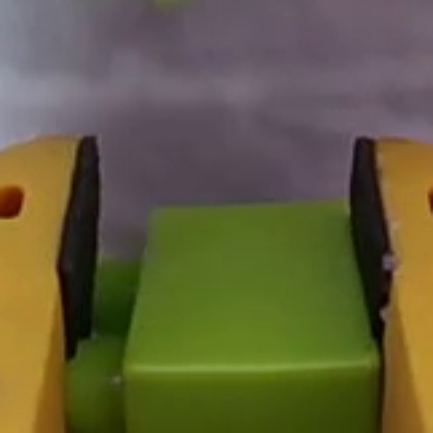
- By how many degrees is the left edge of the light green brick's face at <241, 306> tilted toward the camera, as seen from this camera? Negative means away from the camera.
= -2
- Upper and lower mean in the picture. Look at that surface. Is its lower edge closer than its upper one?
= Yes
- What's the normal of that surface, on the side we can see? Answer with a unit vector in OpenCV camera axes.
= [-0.02, -0.87, -0.49]
